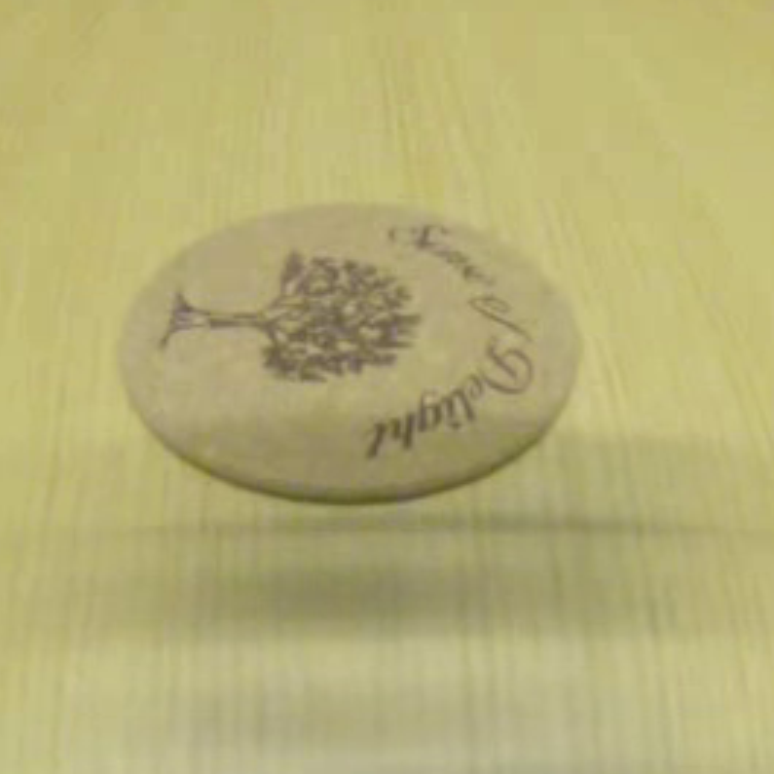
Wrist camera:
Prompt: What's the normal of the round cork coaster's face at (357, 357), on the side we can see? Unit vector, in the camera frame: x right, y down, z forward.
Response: (0.04, -0.63, -0.78)

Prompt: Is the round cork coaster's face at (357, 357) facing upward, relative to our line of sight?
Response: yes

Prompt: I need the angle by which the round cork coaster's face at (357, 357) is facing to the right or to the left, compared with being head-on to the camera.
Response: 1 deg right

